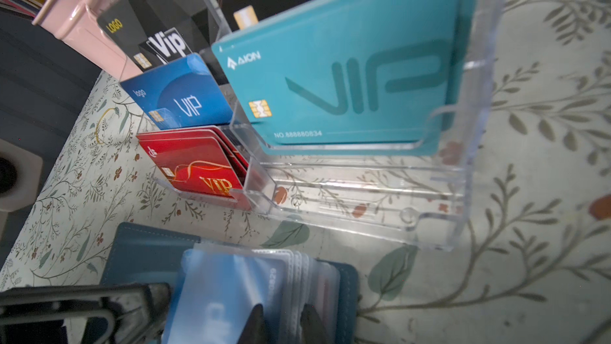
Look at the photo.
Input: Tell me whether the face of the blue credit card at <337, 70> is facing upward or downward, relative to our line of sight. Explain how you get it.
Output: Normal (right, down, forward): (-0.36, 0.70, -0.62)
Result: Down.
